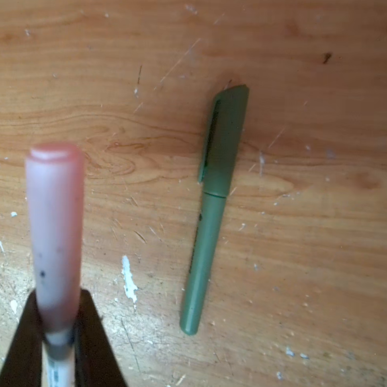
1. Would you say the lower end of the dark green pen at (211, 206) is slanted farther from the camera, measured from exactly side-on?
yep
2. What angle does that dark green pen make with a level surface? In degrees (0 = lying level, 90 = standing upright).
1 deg
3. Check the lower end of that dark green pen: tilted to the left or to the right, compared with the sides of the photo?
to the left
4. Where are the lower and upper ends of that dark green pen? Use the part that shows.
(189, 334) and (232, 84)
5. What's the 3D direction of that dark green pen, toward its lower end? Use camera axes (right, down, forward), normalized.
(-0.19, 0.97, 0.14)
